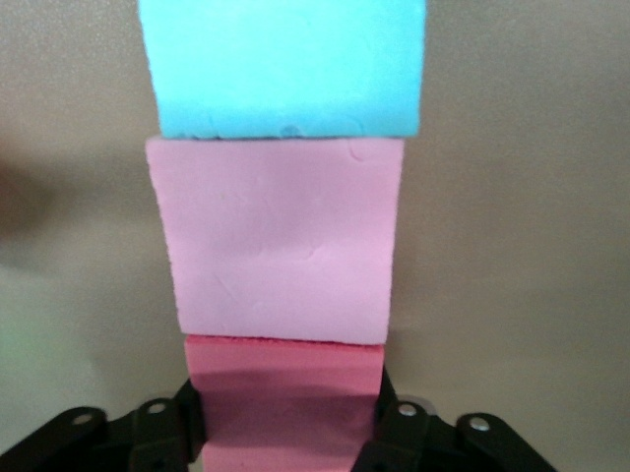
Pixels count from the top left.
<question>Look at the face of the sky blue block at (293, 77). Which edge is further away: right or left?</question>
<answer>the left edge</answer>
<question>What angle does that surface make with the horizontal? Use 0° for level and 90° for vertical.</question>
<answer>2°</answer>
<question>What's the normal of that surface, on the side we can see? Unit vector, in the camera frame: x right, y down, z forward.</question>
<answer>[-0.12, 0.40, -0.91]</answer>
